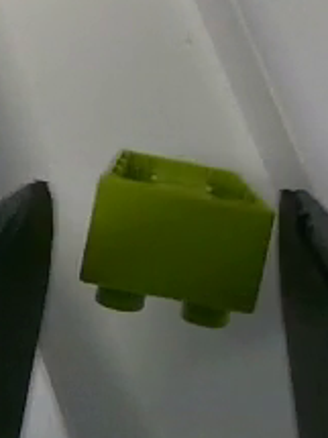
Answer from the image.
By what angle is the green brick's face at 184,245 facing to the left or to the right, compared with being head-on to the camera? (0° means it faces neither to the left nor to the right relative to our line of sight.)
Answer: 2° right
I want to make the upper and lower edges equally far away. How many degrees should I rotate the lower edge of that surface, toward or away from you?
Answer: Turn it 17° toward me
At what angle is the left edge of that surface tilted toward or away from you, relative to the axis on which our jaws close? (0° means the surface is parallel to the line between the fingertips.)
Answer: 3° toward
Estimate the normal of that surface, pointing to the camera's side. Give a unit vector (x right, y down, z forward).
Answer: x=0.01, y=0.26, z=-0.97
